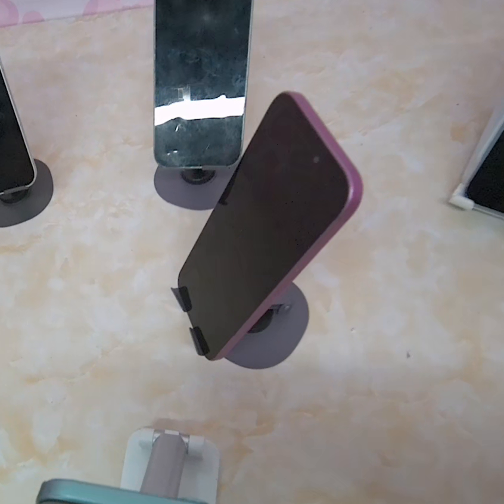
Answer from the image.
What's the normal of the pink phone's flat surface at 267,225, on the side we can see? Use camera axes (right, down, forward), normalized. [-0.78, 0.02, -0.63]
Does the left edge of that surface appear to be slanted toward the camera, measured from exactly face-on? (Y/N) N
